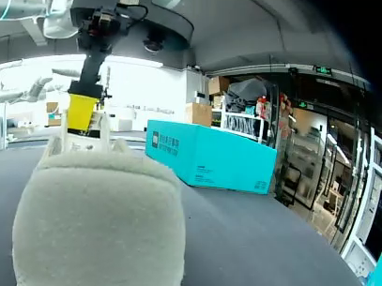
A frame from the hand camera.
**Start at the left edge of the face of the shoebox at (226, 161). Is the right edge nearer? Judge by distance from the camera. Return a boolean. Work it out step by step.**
Normal (right, down, forward): x=0.47, y=0.16, z=-0.87
Result: false

